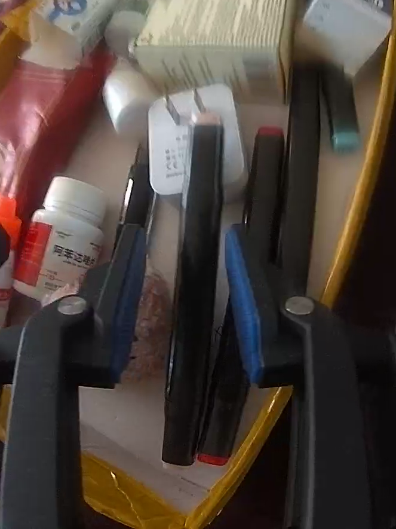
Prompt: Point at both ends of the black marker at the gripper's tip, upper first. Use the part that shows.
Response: (210, 117) and (177, 465)

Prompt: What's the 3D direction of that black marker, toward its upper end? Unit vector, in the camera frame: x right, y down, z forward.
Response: (0.08, -1.00, -0.01)

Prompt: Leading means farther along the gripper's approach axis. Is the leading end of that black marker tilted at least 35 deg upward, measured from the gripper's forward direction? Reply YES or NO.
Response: YES

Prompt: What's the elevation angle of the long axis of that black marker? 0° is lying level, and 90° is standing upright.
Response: 7 deg.

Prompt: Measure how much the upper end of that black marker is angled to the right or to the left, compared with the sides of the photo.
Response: To the right by 5 deg.

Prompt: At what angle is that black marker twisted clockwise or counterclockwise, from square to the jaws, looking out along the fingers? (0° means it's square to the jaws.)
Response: Clockwise by 6 deg.

